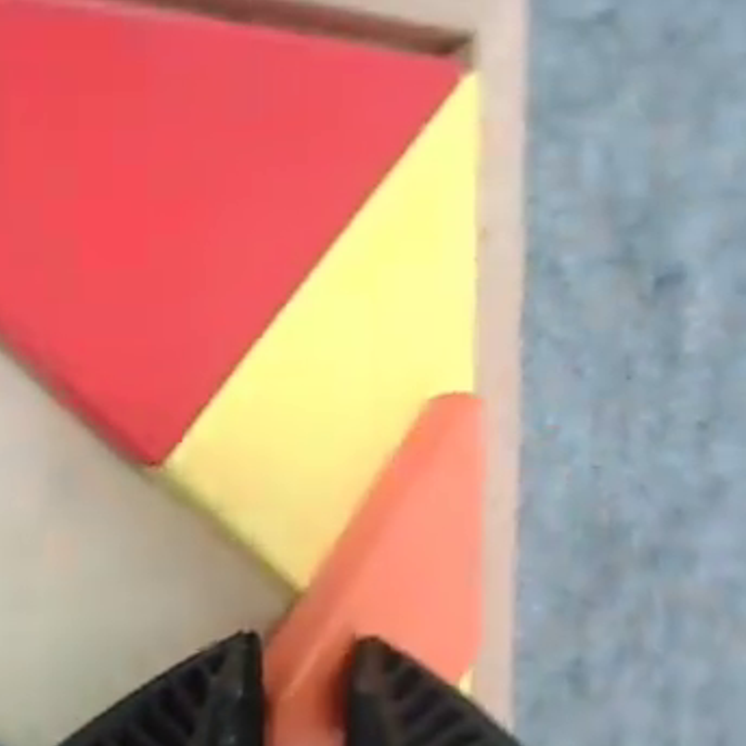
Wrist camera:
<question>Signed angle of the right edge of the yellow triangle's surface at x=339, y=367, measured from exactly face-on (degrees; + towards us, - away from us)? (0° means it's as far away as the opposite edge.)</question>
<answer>-38</answer>
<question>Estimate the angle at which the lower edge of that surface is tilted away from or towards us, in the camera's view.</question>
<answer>Away from us by 5 deg</answer>
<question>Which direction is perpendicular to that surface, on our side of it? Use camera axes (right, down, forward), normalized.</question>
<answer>x=0.65, y=0.08, z=-0.76</answer>
